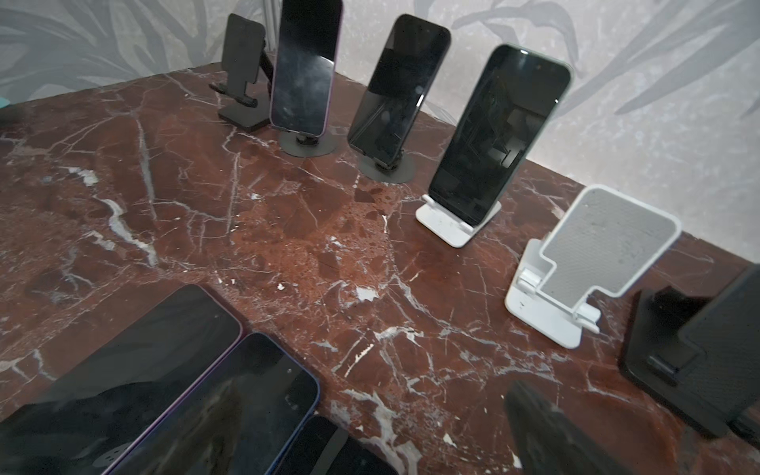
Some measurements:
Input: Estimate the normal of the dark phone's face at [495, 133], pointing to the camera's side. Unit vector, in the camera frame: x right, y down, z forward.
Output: x=-0.59, y=0.25, z=-0.77
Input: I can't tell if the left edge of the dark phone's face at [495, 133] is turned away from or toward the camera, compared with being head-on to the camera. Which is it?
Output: Away.
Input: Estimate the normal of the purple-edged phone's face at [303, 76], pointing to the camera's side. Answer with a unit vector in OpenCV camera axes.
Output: x=-0.01, y=0.27, z=-0.96
